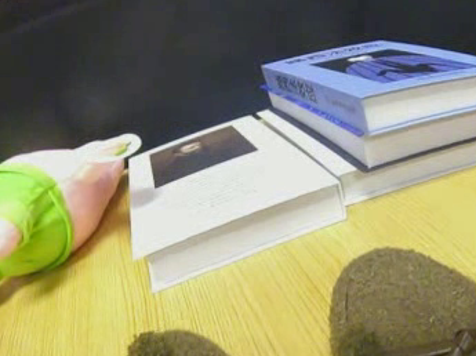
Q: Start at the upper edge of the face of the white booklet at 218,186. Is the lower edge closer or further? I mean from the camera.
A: closer
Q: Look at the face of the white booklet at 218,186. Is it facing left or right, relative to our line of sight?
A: left
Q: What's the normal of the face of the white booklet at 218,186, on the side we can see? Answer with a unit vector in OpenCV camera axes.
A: [-0.32, -0.86, -0.41]
